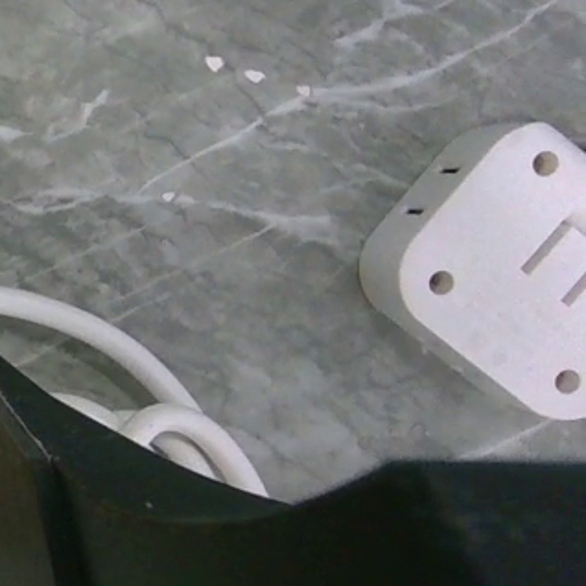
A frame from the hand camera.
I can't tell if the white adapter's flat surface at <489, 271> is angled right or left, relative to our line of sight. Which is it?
right
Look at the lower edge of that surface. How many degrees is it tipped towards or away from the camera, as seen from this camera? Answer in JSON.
{"direction": "away", "degrees": 9}
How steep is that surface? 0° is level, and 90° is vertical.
1 degree
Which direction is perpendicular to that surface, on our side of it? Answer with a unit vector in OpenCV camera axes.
(0.47, 0.15, -0.87)
